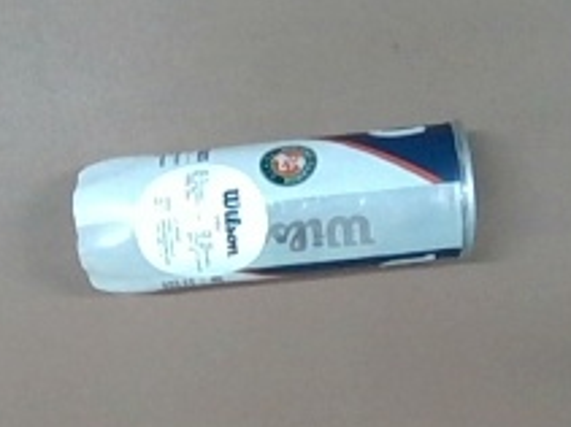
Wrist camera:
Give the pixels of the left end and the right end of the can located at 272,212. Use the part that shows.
77,239 and 473,186
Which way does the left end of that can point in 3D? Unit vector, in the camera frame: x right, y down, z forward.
[-0.99, 0.13, 0.01]
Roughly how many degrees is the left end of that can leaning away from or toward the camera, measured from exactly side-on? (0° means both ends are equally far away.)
1° away
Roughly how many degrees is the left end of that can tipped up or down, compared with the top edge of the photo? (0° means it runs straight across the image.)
8° down
